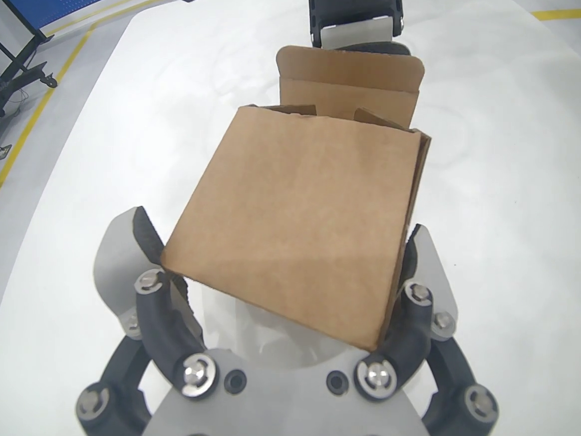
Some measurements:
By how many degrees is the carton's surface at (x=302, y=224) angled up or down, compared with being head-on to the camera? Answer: 18 degrees up.
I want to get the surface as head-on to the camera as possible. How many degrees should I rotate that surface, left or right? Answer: Turn it 2 degrees right.
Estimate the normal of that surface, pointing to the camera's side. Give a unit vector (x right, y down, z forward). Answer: x=-0.08, y=-0.33, z=-0.94
